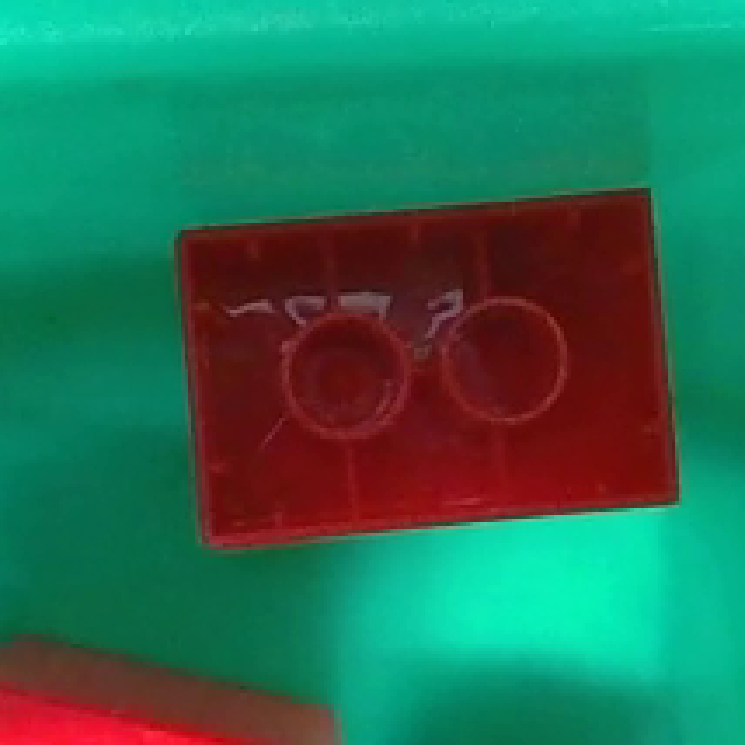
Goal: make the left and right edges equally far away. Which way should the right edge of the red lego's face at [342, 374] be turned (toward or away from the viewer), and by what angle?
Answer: turn it 1° toward the viewer
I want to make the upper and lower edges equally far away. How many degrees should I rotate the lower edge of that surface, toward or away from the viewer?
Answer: turn it 1° toward the viewer
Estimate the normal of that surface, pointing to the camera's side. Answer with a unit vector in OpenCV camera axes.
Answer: [0.05, 0.02, -1.00]
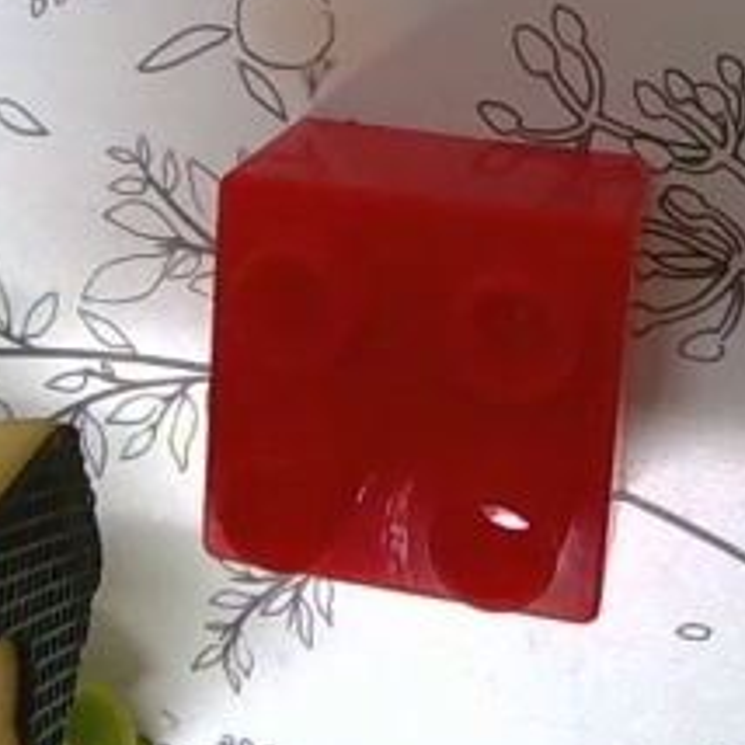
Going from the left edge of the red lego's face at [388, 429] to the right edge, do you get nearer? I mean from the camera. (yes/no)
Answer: yes
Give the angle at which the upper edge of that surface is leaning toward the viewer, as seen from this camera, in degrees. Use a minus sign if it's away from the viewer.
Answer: 25
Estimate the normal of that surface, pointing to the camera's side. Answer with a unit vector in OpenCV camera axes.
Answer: [-0.27, 0.38, -0.89]
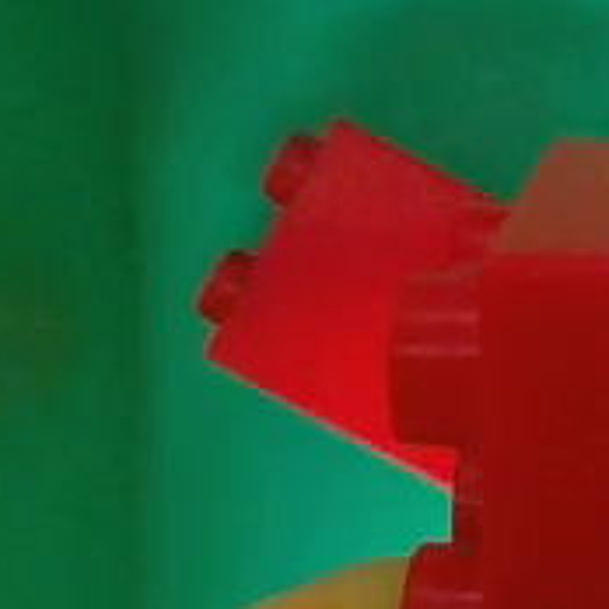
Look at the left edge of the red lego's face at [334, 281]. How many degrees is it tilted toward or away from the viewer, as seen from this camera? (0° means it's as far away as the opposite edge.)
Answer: 8° away
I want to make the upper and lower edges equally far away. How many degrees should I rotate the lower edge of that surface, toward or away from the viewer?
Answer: turn it 2° toward the viewer
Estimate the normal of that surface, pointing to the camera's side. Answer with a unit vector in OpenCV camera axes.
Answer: [-0.15, 0.06, -0.99]
